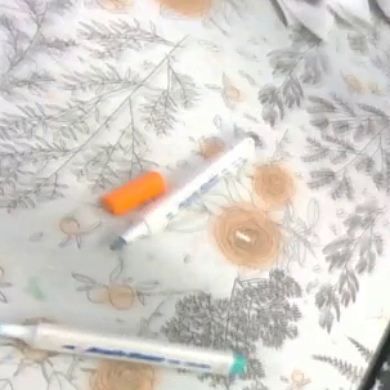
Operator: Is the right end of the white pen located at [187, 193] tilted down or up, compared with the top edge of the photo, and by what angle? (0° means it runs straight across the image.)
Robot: up by 38°
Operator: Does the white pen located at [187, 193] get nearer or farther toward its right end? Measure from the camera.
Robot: farther
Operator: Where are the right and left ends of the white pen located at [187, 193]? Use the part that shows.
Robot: [255, 141] and [114, 250]
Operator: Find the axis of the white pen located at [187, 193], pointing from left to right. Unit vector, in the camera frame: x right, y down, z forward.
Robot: (0.68, -0.59, 0.43)
